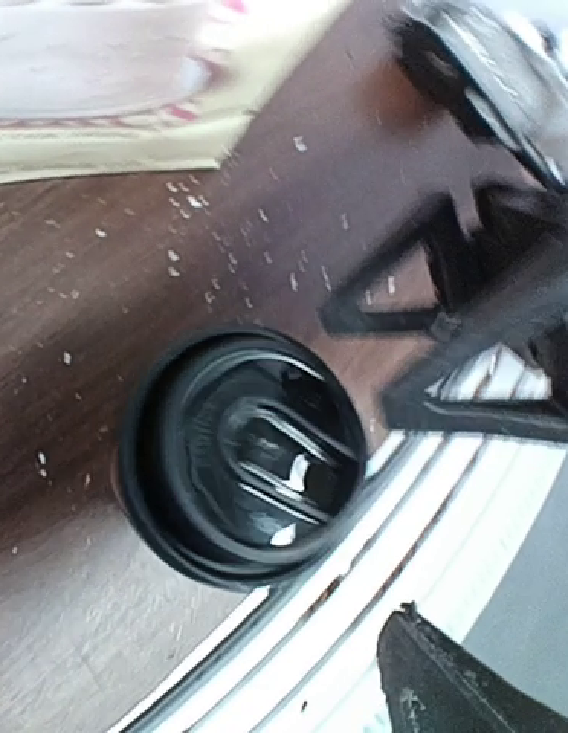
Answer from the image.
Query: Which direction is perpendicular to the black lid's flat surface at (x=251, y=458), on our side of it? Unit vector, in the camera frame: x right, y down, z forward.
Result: (0.52, -0.29, -0.81)
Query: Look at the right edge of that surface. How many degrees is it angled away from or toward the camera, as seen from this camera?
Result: Away by 28°
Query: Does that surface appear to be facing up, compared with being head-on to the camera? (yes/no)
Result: Yes
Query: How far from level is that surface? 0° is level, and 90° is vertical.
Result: 4°
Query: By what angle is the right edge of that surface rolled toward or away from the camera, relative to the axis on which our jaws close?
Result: Away by 20°
